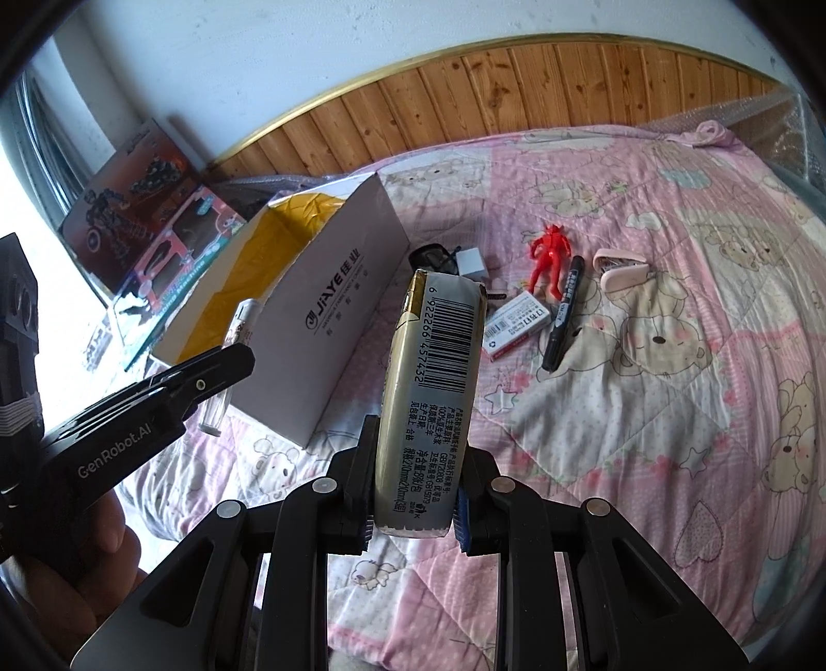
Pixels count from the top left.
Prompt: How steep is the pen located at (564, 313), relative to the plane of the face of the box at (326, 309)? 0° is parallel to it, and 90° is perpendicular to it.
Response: 9°

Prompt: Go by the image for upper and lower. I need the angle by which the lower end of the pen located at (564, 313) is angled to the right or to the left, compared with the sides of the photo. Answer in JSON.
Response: {"direction": "left", "degrees": 15}

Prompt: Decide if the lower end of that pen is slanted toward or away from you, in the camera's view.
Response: Toward

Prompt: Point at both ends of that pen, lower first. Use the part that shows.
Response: (547, 370) and (578, 255)

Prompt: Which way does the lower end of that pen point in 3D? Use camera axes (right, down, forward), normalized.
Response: x=-0.45, y=0.82, z=-0.35

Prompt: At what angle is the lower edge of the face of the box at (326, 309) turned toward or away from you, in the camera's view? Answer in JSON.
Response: {"direction": "away", "degrees": 3}

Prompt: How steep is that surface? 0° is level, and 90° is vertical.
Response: 90°

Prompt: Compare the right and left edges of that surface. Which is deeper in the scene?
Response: The right edge

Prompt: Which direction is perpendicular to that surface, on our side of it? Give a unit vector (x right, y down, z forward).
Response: x=0.87, y=0.09, z=-0.48

